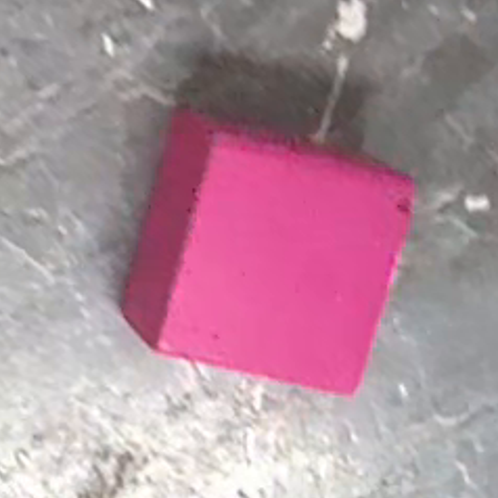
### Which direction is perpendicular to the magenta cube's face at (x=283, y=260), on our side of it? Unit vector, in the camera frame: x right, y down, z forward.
(0.37, 0.29, -0.88)

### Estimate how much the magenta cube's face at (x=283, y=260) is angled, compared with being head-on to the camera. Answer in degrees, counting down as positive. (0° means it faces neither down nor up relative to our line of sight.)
18

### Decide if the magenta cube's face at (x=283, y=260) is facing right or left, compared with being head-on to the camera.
right

